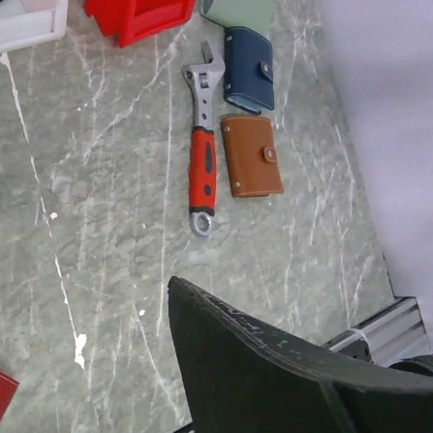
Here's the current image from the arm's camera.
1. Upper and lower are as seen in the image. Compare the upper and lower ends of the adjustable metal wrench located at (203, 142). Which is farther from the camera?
the upper end
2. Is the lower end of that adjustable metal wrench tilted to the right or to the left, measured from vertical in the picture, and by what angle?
0°
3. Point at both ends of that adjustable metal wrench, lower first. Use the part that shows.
(202, 235) and (203, 41)
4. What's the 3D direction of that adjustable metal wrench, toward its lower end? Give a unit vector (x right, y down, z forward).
(0.00, 0.97, -0.25)
